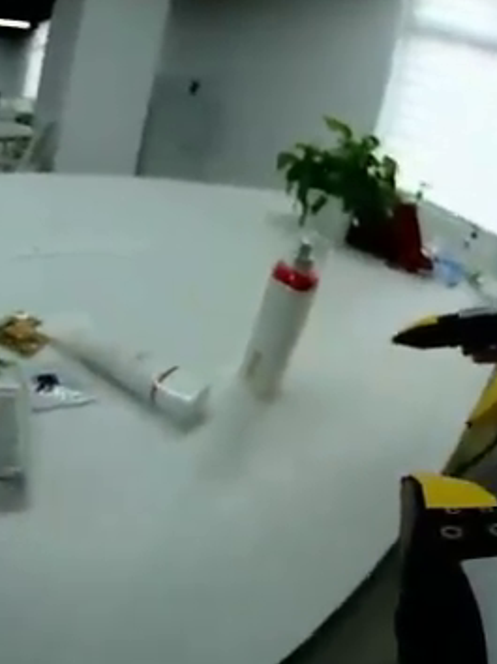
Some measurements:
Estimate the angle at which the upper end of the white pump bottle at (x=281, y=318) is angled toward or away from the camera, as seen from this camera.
23° toward the camera
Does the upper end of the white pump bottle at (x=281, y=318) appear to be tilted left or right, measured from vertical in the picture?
Right
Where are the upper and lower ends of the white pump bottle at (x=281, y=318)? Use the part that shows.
(x=308, y=242) and (x=252, y=394)
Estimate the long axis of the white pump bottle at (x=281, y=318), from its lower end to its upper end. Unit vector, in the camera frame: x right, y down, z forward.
x=0.30, y=-0.85, z=-0.43
